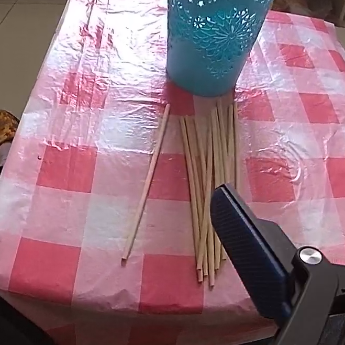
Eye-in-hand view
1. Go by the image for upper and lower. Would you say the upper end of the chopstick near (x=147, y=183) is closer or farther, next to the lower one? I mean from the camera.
farther
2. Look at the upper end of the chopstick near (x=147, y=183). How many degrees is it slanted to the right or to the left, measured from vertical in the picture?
right by 16°
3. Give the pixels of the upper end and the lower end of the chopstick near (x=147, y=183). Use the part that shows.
(x=167, y=103) and (x=123, y=262)
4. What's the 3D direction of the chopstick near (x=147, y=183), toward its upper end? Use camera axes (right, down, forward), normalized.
(0.17, -0.82, 0.55)
